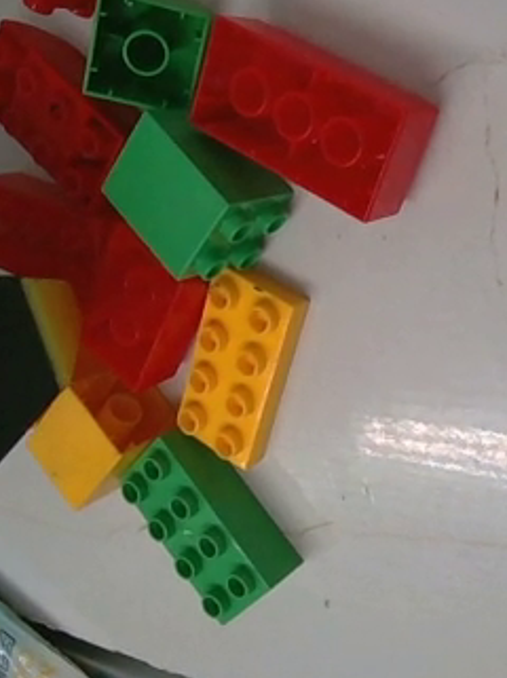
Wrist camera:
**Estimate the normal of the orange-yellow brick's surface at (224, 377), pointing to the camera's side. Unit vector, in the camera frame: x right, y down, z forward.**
x=-0.57, y=0.27, z=-0.77

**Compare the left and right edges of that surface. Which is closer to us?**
right

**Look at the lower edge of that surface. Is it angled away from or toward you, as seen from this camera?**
away

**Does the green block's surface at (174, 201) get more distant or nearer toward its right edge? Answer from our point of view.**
nearer

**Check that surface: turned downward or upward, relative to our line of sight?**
down

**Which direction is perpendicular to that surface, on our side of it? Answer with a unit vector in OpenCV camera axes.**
x=-0.61, y=0.26, z=-0.75

